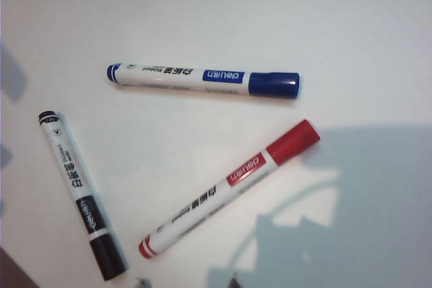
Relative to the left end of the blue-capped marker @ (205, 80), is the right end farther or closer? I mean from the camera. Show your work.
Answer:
Ends: right (298, 87); left (107, 72)
Axis, left to right (right, down, forward): x=0.92, y=0.14, z=-0.36
Result: Closer.
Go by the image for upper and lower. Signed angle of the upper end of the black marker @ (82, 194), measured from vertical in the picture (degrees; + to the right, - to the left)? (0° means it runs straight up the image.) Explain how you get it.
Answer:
Ends: upper (47, 111); lower (116, 275)
Result: -23
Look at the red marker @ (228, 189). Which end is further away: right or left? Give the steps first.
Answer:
Ends: left (140, 252); right (313, 128)
Axis, right to left (right, down, forward): x=-0.77, y=0.60, z=0.21
Result: Left.
